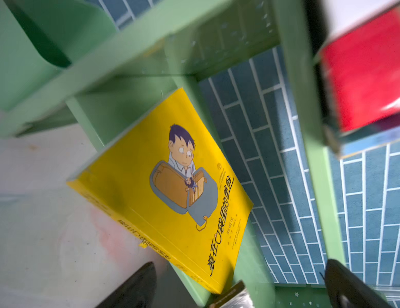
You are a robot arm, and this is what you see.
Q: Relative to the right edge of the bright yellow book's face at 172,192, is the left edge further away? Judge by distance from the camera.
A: no
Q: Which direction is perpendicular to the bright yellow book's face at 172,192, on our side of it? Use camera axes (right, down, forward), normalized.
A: (0.78, -0.21, -0.58)
